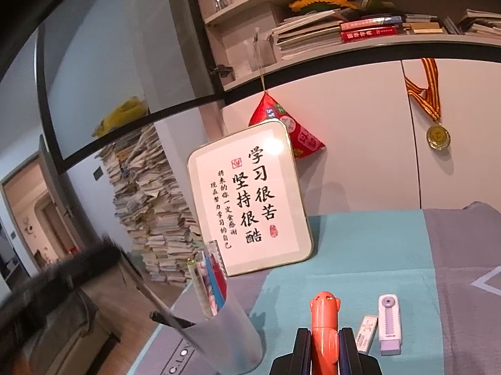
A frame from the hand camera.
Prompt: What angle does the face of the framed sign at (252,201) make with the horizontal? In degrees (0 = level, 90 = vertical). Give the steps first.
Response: Normal (right, down, forward): (-0.37, -0.08, -0.93)
Up: (-0.35, -0.90, -0.25)
Result: 64 degrees

